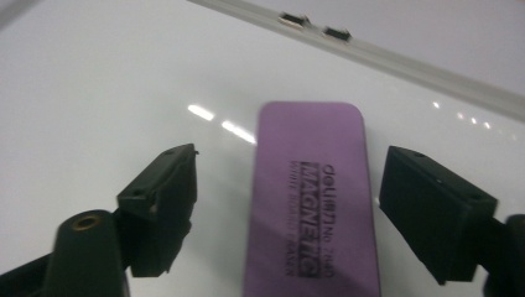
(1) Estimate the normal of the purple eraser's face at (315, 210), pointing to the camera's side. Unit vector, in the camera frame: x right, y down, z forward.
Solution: x=-0.07, y=-0.41, z=-0.91
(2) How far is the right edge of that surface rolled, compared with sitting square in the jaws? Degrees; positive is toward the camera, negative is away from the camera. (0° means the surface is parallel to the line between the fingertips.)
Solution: 5
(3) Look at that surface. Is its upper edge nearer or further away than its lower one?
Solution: Further away.
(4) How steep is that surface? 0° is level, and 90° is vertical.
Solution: 1 deg.
